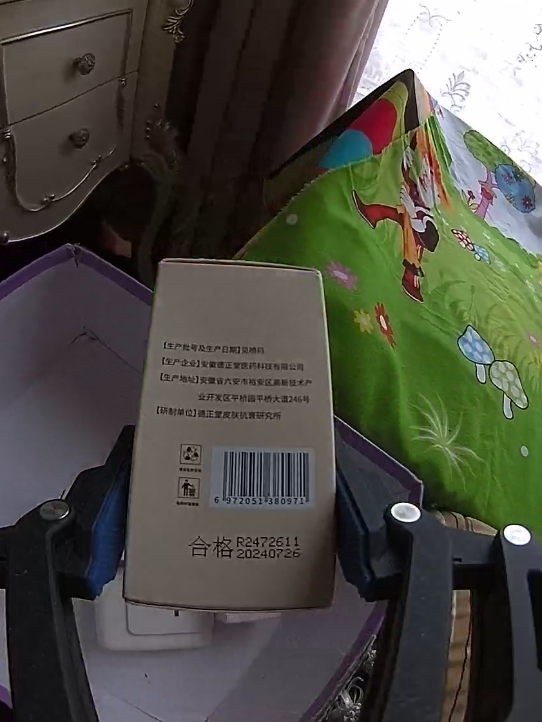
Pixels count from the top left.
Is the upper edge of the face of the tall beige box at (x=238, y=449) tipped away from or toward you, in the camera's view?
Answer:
Away
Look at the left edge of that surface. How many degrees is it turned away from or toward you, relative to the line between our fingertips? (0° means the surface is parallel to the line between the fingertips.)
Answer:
Toward by 1 degree
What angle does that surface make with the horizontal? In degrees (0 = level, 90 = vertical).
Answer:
14 degrees
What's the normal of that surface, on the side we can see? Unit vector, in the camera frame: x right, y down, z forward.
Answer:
(0.13, -0.39, -0.91)
